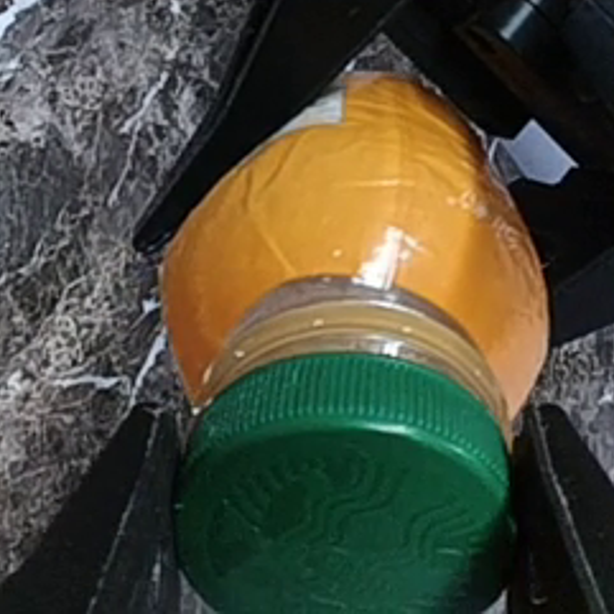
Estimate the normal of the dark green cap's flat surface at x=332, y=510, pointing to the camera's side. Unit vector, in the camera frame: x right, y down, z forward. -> x=-0.11, y=0.42, z=-0.90
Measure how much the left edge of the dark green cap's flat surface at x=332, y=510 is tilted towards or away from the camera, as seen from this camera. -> 6° away.
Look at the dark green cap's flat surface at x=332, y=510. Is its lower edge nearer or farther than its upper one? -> Farther.
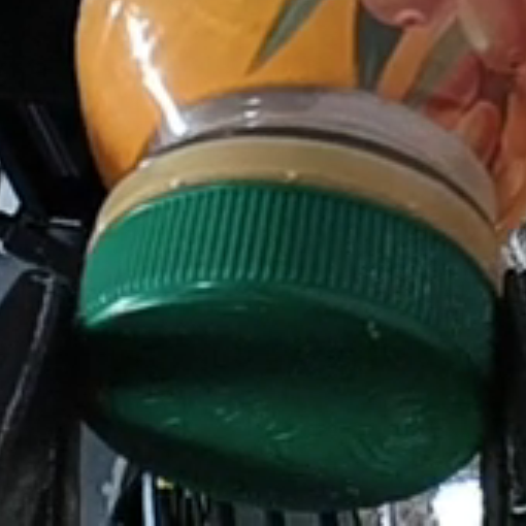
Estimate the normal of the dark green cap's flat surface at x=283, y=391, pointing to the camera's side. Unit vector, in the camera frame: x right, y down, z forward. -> x=-0.15, y=0.68, z=-0.72
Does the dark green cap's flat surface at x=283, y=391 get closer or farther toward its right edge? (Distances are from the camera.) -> Closer.
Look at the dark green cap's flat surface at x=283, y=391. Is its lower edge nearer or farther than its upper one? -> Farther.
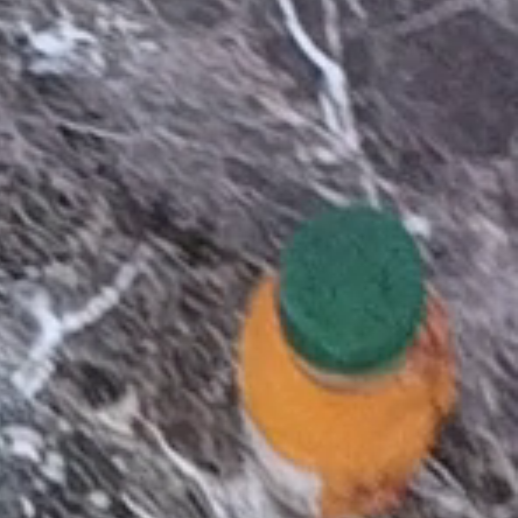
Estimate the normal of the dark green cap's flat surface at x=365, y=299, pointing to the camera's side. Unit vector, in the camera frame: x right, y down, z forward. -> x=-0.07, y=-0.42, z=-0.91
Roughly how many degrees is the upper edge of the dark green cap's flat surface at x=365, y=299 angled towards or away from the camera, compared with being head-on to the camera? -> 23° away.
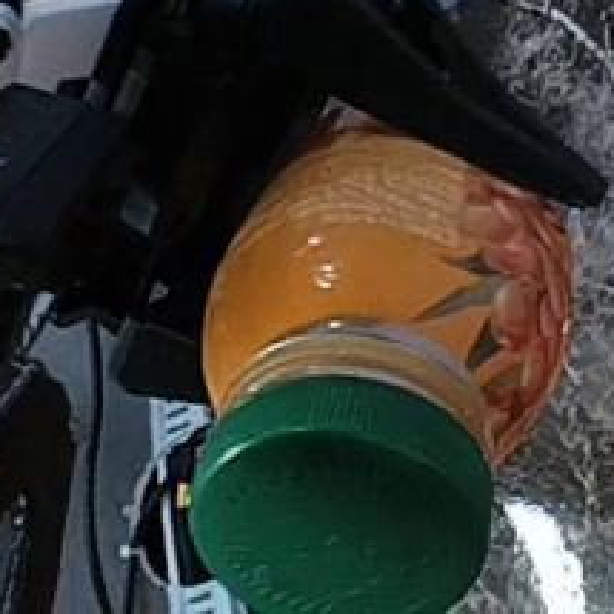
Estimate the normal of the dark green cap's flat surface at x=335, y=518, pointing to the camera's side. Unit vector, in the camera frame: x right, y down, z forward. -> x=-0.20, y=0.35, z=-0.92
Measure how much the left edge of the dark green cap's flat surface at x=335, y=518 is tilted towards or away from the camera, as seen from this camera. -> 11° away.
